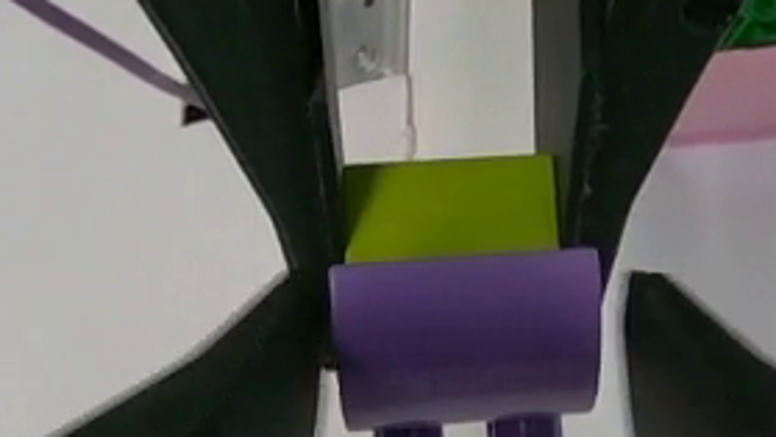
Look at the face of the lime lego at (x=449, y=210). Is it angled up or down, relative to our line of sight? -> Up
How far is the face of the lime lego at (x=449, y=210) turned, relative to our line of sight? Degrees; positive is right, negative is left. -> -1
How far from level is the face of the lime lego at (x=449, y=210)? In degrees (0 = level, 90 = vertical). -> 27 degrees
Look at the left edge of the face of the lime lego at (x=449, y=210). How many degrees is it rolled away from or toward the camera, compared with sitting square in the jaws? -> Toward the camera by 1 degree
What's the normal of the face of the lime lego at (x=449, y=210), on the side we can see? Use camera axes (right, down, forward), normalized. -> (-0.06, -0.30, -0.95)
